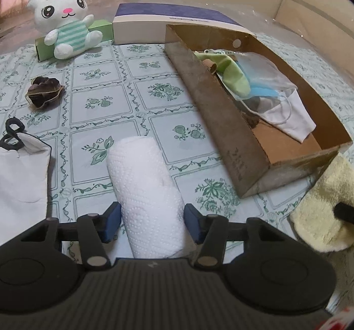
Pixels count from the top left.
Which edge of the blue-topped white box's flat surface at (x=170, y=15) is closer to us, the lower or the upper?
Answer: lower
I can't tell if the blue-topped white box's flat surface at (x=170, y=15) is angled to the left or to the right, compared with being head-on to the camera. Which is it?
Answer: right
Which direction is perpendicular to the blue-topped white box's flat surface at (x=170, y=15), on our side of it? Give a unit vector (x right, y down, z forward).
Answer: x=0.15, y=-0.52, z=-0.84
